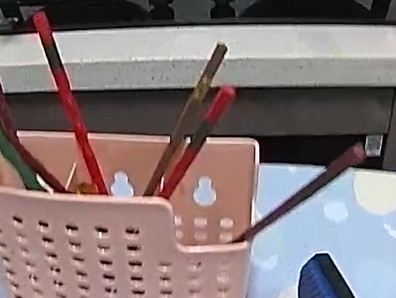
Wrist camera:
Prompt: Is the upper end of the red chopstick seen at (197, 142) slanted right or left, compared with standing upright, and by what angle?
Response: 26° right

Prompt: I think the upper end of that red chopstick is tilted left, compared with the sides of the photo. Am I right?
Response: No

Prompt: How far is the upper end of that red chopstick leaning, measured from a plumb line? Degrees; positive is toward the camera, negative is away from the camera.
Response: 6

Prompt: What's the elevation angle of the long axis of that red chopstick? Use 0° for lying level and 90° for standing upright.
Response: 63°

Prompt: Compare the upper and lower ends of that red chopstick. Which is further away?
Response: The lower end

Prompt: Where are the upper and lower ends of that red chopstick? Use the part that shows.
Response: (230, 85) and (163, 197)

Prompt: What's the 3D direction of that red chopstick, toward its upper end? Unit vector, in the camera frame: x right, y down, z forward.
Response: (0.43, -0.70, -0.58)

